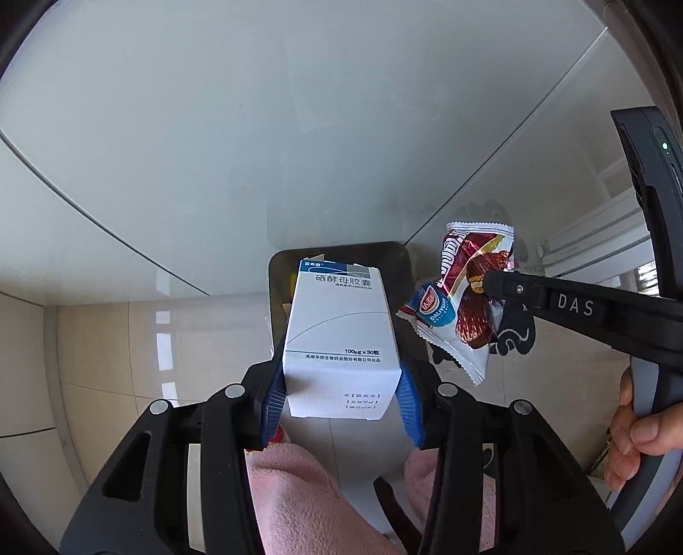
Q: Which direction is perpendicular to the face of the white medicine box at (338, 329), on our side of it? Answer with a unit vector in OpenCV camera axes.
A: (0.13, -0.79, -0.60)
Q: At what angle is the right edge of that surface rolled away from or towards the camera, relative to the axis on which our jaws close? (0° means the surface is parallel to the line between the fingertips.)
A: 7° away
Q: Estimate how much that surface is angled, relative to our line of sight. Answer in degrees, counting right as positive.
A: 10
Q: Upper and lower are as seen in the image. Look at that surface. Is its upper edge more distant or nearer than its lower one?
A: more distant
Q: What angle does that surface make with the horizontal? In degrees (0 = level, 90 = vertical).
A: 40°
